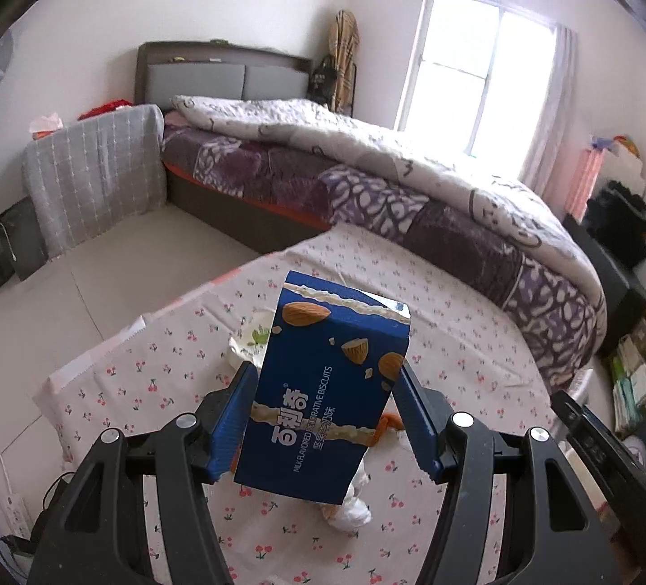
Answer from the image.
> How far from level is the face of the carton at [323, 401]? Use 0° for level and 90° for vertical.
50°.
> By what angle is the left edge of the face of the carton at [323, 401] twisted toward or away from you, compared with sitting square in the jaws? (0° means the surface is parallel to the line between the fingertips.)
Toward by 1°.
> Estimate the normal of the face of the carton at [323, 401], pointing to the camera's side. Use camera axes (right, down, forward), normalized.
x=0.02, y=0.02, z=-1.00
